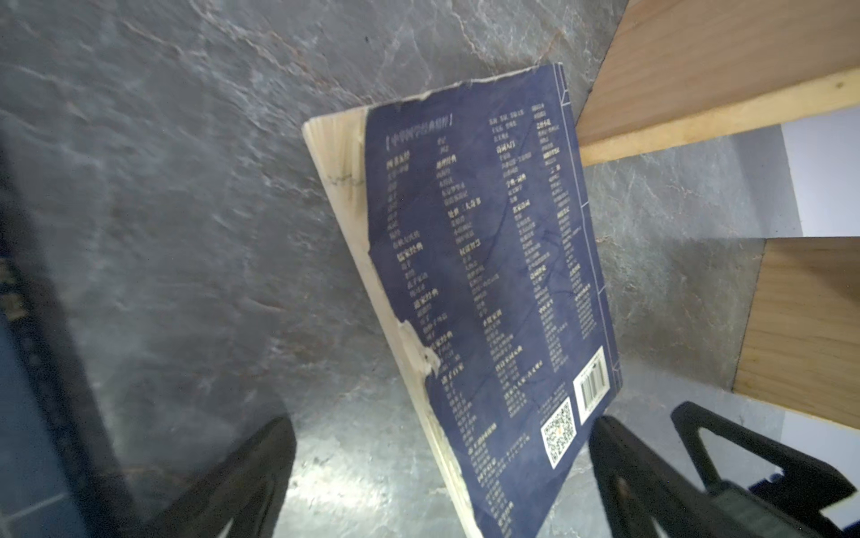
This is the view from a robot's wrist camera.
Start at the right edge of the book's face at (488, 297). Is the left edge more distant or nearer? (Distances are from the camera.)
Nearer.
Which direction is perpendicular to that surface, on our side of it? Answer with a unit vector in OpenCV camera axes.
[0.55, 0.06, -0.84]
